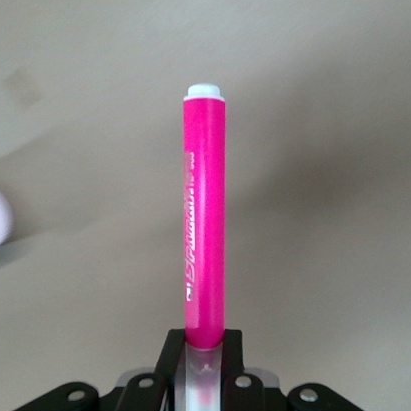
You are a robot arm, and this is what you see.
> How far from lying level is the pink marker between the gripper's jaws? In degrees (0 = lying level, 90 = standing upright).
12 degrees.
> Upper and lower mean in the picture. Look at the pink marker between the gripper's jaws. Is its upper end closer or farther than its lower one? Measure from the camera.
Closer.
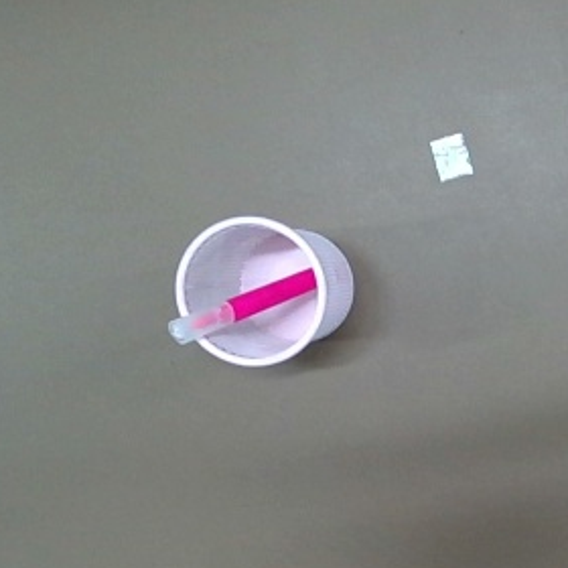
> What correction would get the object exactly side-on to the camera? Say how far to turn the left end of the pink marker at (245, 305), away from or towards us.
Turn it away from us by 34 degrees.
